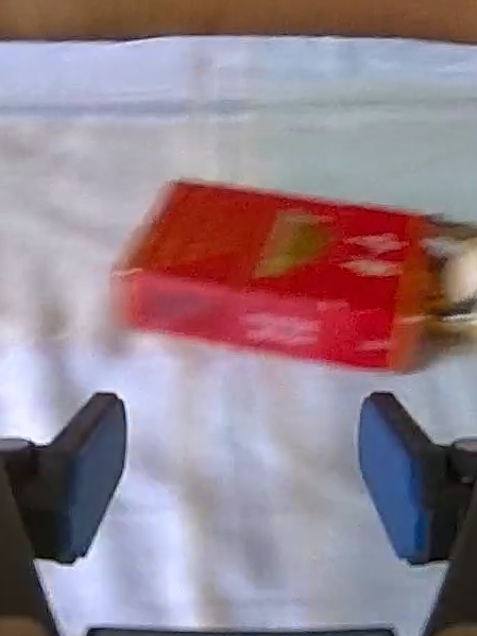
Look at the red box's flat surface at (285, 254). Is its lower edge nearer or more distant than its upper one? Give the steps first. Normal (right, down, forward): [0.01, -0.74, -0.67]
Result: nearer
